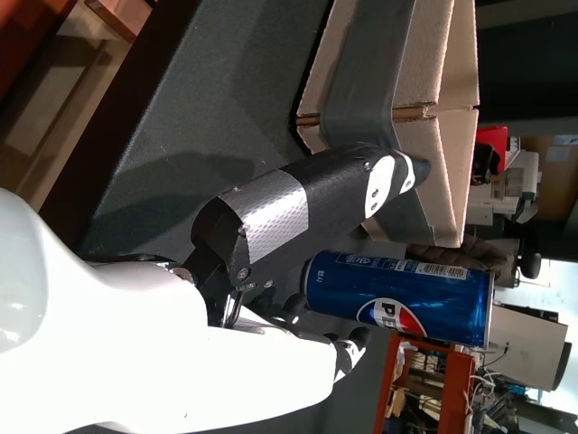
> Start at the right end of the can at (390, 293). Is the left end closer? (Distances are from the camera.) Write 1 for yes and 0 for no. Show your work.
Ends: left (303, 276); right (491, 313)
Axis, right to left (right, down, forward): [-0.85, -0.09, 0.51]
Result: 0
